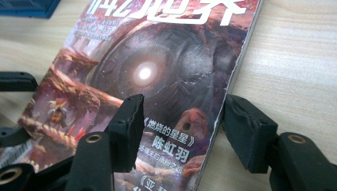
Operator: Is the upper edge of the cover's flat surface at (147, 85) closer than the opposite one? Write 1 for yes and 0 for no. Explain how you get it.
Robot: Normal (right, down, forward): (-0.34, -0.34, -0.88)
Result: 0
